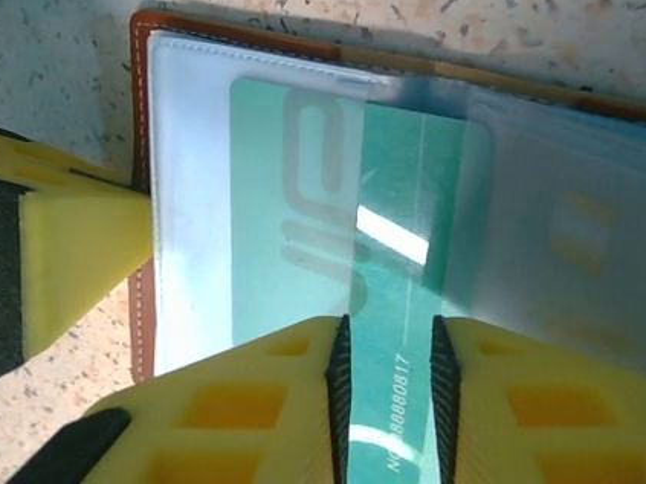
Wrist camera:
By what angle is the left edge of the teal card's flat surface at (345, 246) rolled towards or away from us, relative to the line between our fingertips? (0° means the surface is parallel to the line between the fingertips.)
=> away from us by 27°
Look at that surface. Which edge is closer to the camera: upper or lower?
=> the upper edge
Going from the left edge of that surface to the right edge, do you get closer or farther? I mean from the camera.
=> closer
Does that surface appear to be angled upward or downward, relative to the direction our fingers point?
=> upward
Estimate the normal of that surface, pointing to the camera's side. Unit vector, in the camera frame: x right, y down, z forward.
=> x=-0.55, y=0.34, z=-0.77
